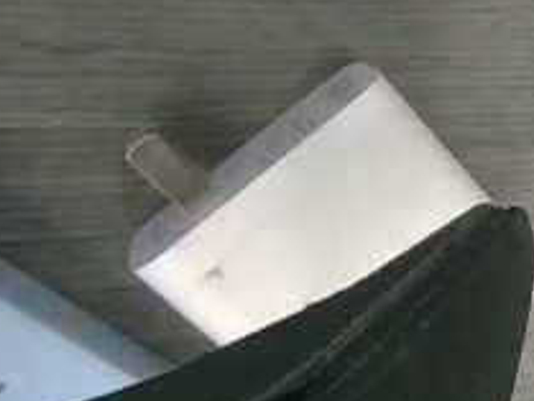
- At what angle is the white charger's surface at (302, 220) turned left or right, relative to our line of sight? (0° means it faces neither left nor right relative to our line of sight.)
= 8 degrees right
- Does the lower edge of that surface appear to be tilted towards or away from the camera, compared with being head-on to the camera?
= Away from the camera
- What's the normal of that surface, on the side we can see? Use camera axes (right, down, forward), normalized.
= x=0.11, y=0.20, z=-0.97
